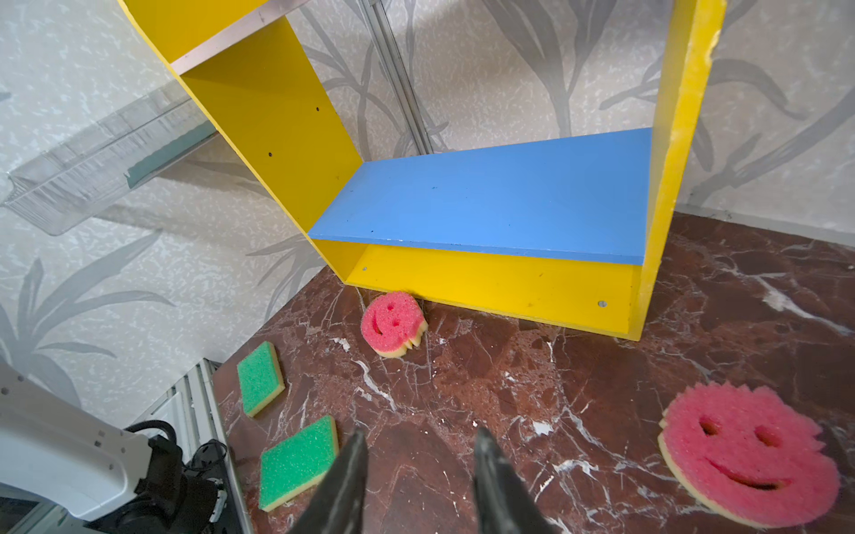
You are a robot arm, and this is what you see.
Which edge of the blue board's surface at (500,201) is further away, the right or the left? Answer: the left edge
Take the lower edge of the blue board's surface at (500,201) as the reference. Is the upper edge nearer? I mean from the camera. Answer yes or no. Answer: no
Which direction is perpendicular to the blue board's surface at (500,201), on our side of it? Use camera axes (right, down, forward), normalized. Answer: [-0.35, -0.64, -0.68]
